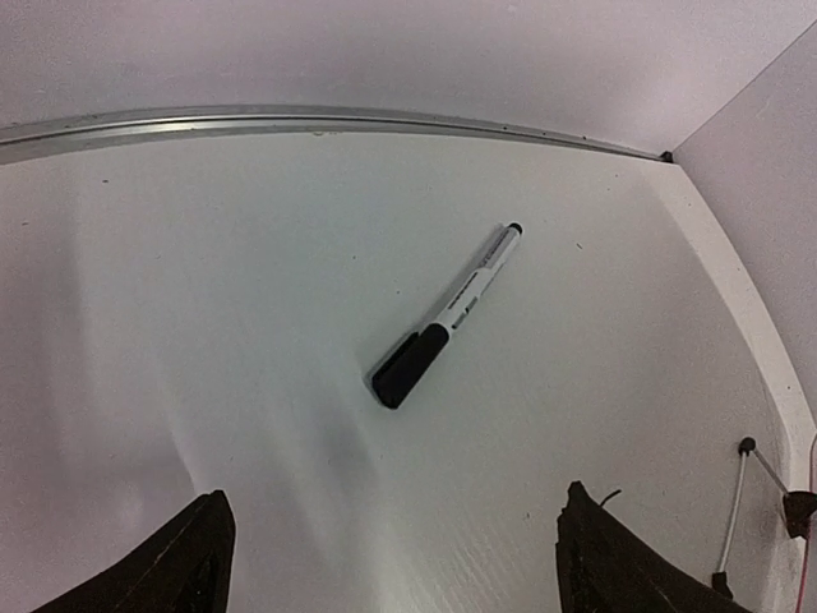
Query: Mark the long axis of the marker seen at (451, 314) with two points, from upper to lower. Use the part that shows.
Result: (521, 226) and (378, 400)
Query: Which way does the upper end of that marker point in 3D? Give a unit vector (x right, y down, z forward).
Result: [0.52, -0.54, 0.65]
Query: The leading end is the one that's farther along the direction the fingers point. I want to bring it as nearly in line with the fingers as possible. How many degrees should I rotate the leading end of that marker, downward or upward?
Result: Turn it 14° downward
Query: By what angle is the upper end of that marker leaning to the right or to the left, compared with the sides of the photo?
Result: 39° to the right
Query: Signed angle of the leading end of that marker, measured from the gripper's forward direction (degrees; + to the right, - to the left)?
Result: 33
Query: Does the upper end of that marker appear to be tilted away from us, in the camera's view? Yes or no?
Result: Yes
